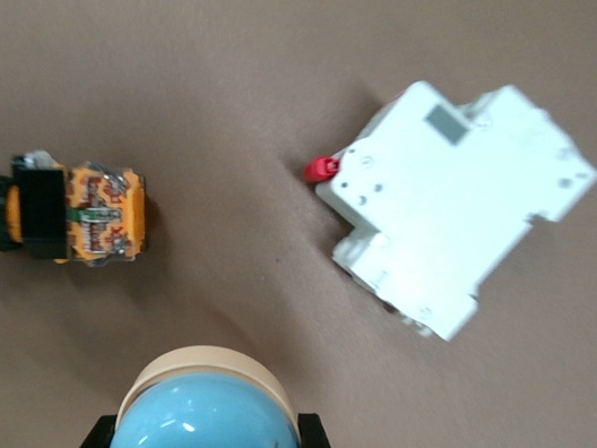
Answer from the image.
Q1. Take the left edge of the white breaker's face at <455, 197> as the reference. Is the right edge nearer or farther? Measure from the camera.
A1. farther

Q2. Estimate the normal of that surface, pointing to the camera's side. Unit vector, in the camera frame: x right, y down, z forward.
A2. [0.12, 0.03, -0.99]

